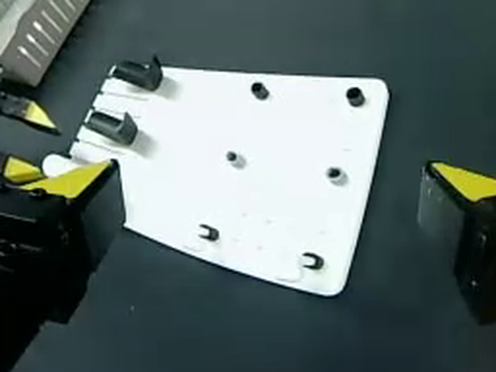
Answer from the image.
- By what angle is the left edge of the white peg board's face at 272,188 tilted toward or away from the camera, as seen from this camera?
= 24 degrees away from the camera
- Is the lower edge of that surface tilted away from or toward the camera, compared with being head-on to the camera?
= Toward the camera
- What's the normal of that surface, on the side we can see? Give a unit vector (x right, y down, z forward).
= [-0.44, -0.30, -0.85]
